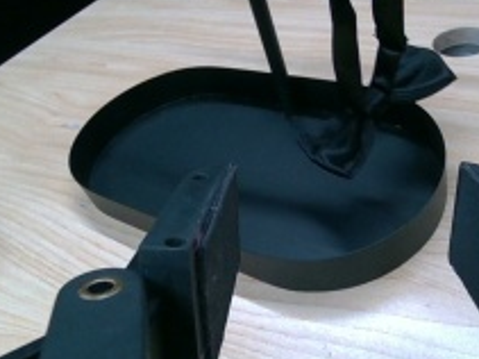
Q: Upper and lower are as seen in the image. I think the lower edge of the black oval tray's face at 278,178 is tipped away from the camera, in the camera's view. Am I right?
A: no
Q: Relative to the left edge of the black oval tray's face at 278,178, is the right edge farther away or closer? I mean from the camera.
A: closer
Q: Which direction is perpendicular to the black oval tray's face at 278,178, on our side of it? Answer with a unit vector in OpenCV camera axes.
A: (-0.32, -0.70, -0.64)
